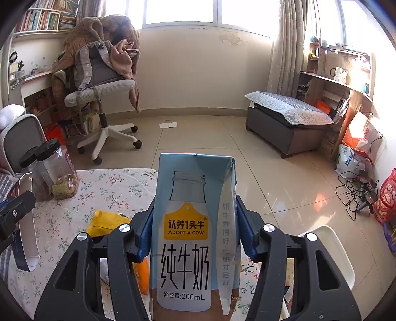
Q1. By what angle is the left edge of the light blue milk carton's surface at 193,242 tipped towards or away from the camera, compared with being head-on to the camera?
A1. 3 deg towards

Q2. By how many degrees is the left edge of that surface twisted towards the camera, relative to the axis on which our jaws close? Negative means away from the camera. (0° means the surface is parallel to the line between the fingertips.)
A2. 4

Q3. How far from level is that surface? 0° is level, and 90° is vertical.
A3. 27 deg

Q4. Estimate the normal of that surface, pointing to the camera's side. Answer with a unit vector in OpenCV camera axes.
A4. [0.08, -0.47, -0.88]

